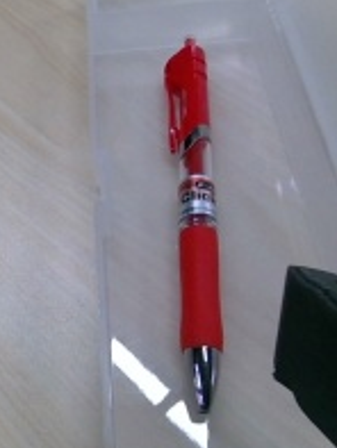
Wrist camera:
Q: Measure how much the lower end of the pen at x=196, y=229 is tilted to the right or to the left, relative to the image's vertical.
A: to the right by 3 degrees
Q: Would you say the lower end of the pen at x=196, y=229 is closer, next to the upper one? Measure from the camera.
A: yes
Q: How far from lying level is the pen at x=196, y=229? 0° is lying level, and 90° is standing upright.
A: 0 degrees
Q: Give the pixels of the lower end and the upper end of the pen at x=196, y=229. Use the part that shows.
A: x=206, y=412 and x=185, y=40
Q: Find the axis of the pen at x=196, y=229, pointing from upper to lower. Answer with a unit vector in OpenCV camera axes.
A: x=0.02, y=0.81, z=-0.58
